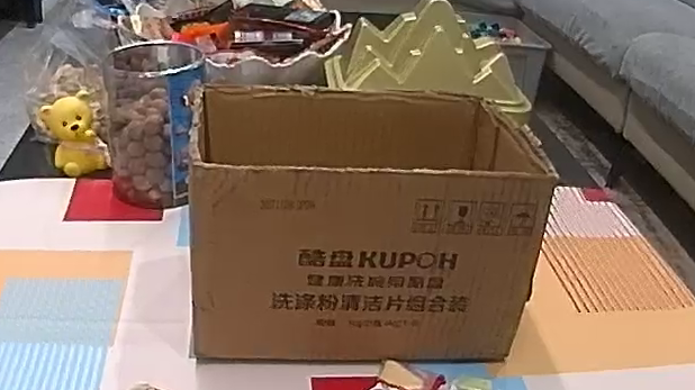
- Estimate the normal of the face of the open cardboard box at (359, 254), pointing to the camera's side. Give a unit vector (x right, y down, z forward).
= [0.12, 0.50, -0.86]
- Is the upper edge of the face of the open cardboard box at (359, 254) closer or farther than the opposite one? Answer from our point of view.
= closer
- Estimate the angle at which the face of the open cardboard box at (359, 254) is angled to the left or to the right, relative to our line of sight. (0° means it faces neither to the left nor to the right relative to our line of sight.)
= to the right by 9°
